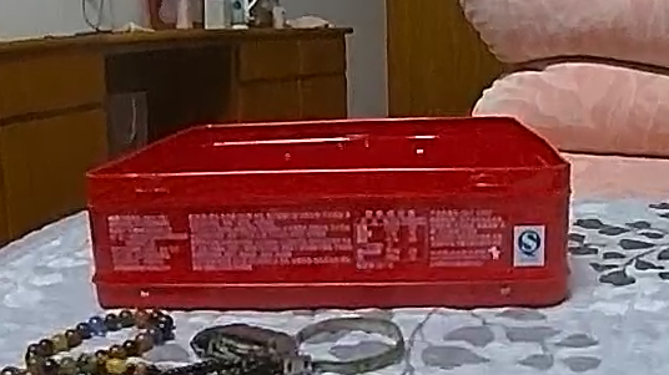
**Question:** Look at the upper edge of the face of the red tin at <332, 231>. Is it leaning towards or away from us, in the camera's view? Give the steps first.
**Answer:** Normal (right, down, forward): x=-0.10, y=0.18, z=-0.98
Result: Towards us.

